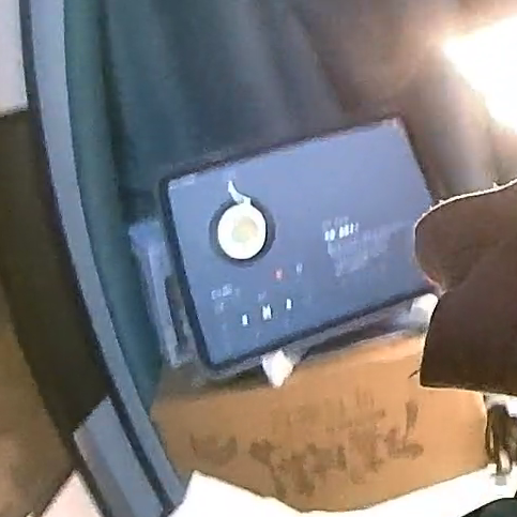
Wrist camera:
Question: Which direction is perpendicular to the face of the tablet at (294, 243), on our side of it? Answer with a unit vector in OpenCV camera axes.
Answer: [-0.09, -0.38, -0.92]

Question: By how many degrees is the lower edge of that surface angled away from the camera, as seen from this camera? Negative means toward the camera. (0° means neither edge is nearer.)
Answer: -24

